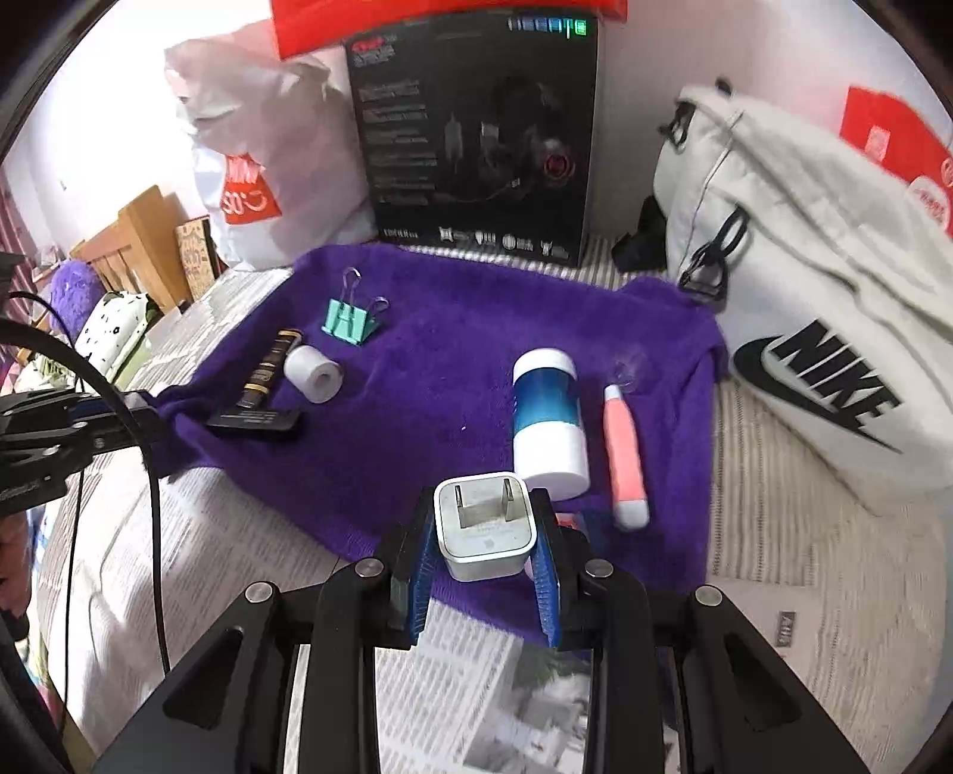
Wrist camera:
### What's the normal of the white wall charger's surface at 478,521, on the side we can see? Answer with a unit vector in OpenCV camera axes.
x=-0.05, y=-0.69, z=-0.72

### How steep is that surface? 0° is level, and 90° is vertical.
5 deg

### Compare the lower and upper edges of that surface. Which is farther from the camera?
the upper edge

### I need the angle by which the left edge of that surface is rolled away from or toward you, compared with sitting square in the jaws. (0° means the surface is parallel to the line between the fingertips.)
2 deg away from me

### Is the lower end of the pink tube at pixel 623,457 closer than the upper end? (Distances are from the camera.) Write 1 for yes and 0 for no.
1

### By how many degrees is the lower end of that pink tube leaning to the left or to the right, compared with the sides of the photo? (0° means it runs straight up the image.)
8 deg to the right

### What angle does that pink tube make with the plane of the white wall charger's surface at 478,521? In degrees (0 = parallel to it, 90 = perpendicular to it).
4 deg

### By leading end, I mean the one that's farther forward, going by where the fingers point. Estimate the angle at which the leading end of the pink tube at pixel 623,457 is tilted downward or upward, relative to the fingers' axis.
38 deg upward

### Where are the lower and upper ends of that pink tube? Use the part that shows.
632,530 and 611,385

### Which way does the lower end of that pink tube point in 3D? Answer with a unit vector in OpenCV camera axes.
x=-0.07, y=0.77, z=-0.63

